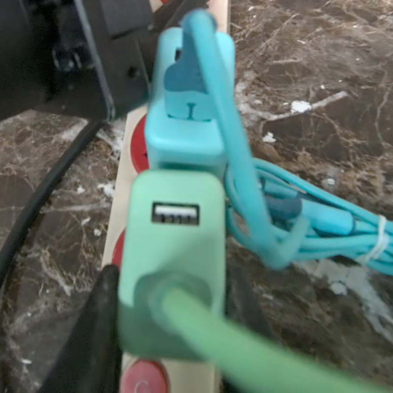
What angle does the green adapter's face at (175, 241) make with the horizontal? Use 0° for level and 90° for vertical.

12°

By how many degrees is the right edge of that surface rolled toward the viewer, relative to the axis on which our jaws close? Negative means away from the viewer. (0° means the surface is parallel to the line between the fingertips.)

1

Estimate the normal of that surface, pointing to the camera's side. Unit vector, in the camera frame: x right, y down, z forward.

(0.05, -0.13, -0.99)

